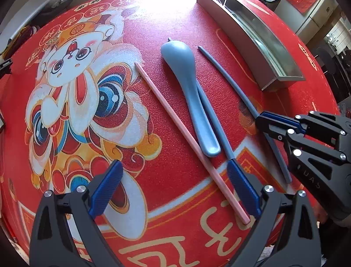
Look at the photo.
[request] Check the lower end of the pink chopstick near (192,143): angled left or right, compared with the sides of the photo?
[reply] Right.
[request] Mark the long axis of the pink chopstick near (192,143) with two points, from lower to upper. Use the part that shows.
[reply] (247,223) and (135,62)
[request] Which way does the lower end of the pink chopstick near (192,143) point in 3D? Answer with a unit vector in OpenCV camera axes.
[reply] [0.56, 0.82, -0.11]
